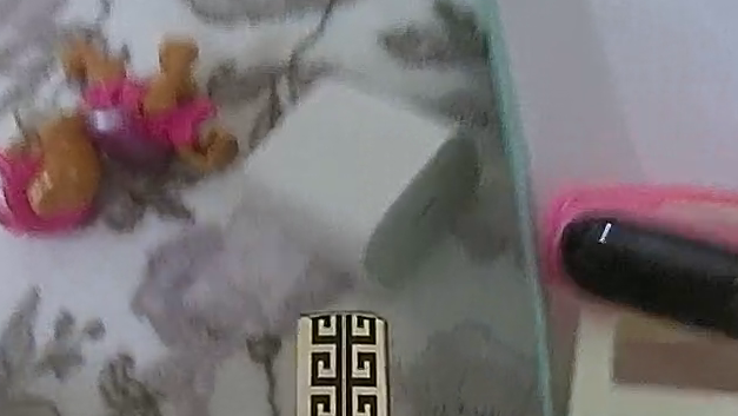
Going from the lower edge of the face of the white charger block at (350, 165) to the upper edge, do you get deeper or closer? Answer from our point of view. deeper
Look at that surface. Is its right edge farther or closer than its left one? closer
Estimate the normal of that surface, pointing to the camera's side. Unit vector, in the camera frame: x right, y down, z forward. x=-0.29, y=-0.52, z=-0.80
